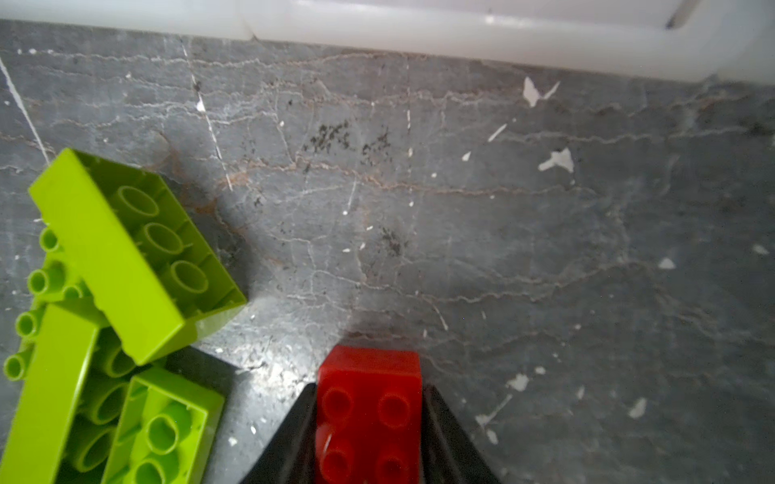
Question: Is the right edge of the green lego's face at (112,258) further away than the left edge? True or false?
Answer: false

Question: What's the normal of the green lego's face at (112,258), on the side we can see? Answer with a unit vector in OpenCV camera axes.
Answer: (-0.08, -0.02, -1.00)

